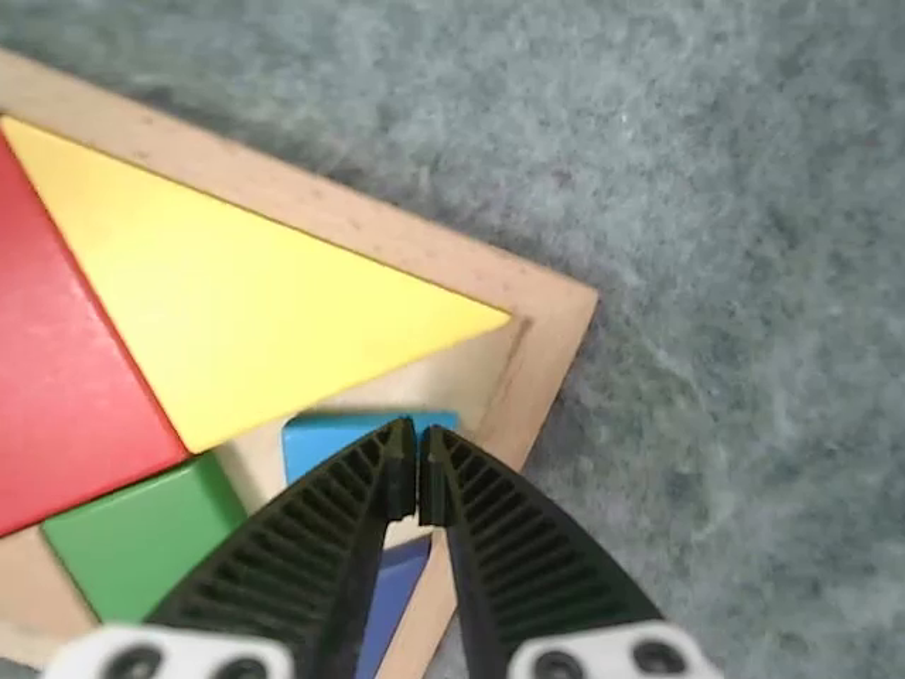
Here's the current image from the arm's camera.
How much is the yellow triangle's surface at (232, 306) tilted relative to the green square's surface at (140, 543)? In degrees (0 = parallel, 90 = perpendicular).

2°

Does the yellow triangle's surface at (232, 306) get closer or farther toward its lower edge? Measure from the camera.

farther

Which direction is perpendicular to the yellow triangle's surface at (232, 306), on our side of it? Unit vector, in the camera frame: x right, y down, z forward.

x=-0.01, y=0.21, z=-0.98

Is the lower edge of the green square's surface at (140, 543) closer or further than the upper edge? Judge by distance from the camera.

further

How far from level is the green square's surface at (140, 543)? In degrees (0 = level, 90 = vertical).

2°

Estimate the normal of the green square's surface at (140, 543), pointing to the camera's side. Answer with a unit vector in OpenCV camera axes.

x=-0.04, y=0.23, z=-0.97

